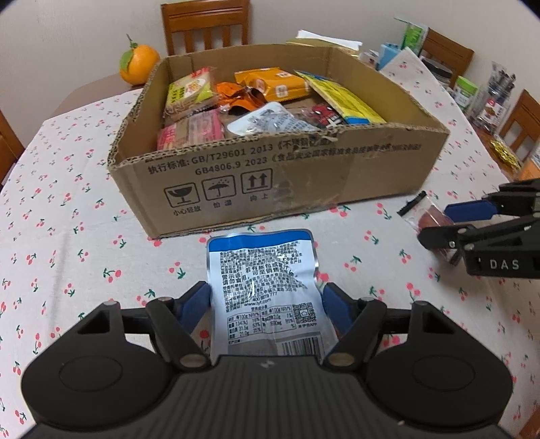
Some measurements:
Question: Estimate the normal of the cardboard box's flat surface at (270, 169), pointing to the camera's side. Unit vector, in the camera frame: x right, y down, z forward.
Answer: x=0.24, y=0.78, z=-0.57

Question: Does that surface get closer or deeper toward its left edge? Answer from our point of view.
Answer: Closer.

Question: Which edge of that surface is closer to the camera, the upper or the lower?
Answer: The upper edge.

